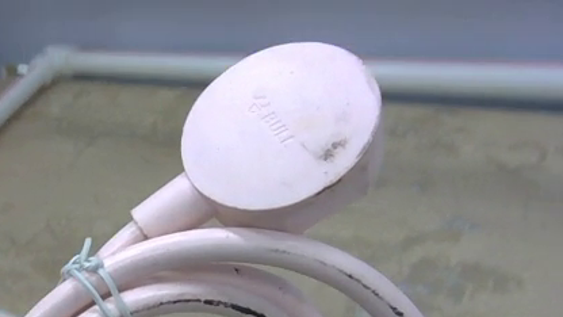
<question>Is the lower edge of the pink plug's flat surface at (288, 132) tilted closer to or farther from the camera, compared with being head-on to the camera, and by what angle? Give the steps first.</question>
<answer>Normal (right, down, forward): (-0.05, -0.47, -0.88)
Result: closer by 30°</answer>
